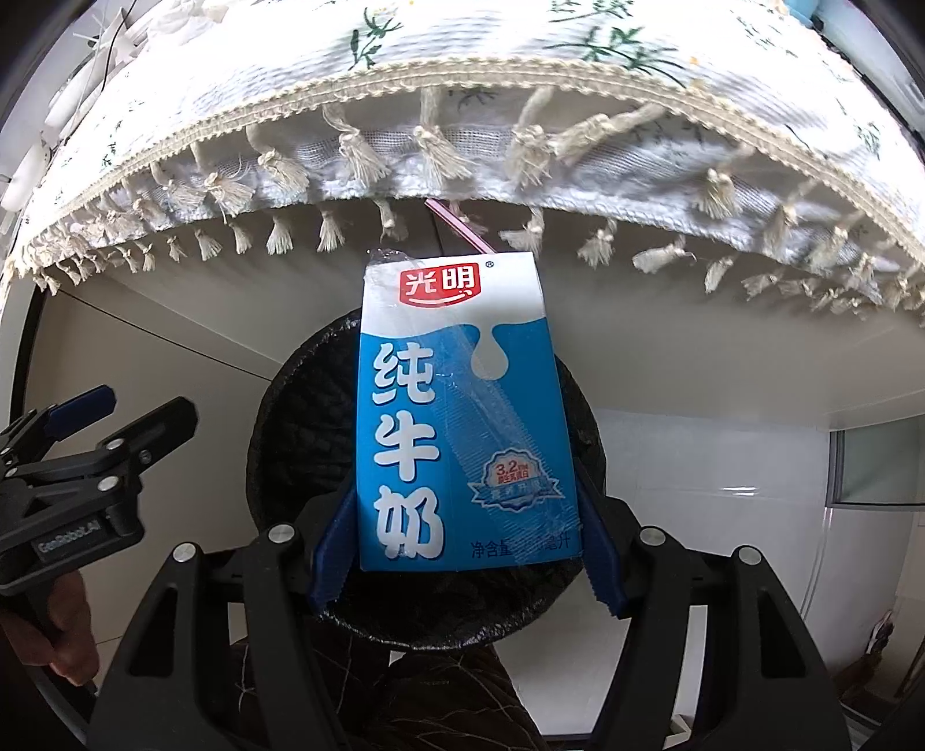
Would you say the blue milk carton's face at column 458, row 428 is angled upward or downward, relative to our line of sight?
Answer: up
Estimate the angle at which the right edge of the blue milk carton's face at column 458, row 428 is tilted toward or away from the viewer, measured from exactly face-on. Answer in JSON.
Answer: {"direction": "toward", "degrees": 3}
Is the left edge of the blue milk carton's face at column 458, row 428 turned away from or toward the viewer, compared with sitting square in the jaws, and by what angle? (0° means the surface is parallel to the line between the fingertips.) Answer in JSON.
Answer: {"direction": "away", "degrees": 1}
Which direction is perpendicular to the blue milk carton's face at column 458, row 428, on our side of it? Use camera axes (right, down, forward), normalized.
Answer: (-0.04, -0.40, -0.91)
